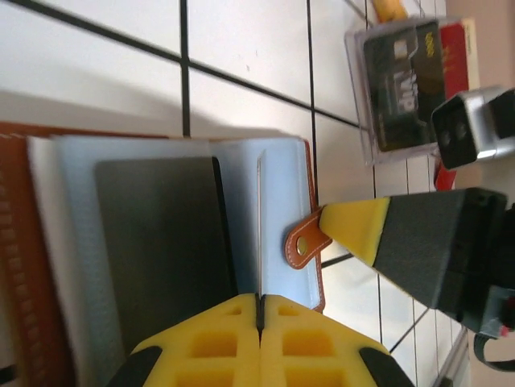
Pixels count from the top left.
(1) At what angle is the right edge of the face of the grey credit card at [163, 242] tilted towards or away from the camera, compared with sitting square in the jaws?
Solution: Away by 51 deg.
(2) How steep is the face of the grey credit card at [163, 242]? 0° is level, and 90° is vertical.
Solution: 2 deg.
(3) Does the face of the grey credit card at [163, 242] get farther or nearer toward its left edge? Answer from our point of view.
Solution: Nearer.
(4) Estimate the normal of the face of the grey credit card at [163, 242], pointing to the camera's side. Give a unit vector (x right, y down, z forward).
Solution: x=0.77, y=-0.06, z=-0.63
